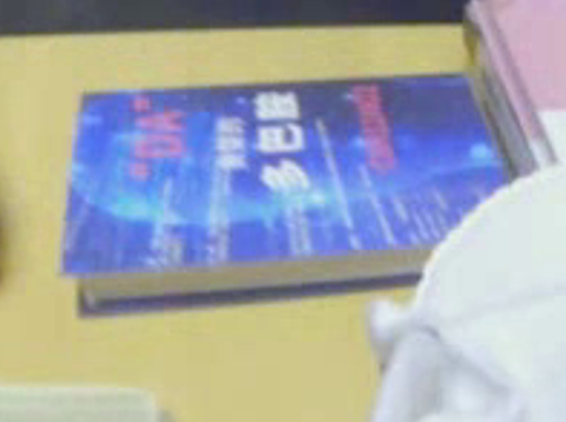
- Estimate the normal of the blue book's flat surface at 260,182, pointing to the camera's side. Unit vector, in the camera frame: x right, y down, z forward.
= (-0.04, -0.70, -0.72)
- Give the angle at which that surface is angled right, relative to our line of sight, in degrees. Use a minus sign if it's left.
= -4
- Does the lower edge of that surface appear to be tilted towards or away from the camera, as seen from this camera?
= towards the camera
